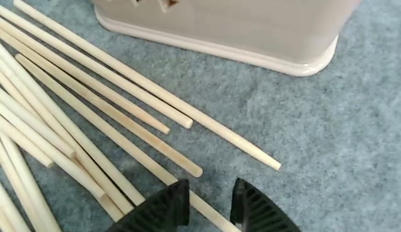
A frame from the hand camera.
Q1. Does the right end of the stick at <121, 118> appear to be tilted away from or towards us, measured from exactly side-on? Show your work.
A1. Ends: right <201, 174>; left <25, 50>
Axis, left to right (right, down, forward): x=0.81, y=0.53, z=-0.25
Result: towards

